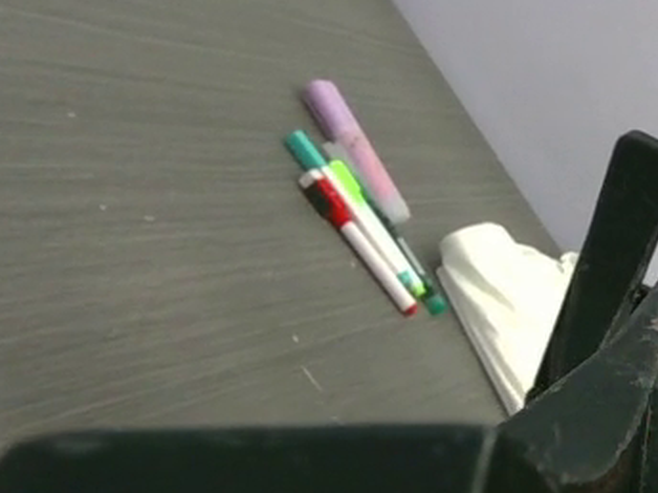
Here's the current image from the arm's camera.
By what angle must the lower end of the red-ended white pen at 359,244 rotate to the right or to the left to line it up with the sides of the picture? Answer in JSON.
{"turn": "left", "degrees": 37}
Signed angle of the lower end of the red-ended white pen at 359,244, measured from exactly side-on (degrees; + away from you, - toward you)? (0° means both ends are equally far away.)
-7
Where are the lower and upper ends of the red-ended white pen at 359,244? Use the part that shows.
412,313 and 305,172
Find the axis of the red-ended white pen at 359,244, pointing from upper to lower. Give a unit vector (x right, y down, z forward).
(0.57, 0.81, -0.13)
